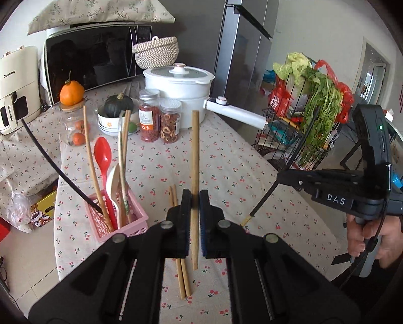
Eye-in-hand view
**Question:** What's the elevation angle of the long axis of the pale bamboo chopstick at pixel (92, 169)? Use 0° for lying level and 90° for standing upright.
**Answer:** 56°

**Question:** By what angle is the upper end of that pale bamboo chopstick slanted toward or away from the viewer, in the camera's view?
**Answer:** Toward by 11°

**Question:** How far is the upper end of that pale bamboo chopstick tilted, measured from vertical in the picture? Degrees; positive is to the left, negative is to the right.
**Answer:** 12

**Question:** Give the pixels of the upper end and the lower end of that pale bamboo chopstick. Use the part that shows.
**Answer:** (84, 104) and (112, 231)

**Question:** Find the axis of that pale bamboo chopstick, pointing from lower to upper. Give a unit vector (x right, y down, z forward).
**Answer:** (-0.09, -0.97, -0.22)

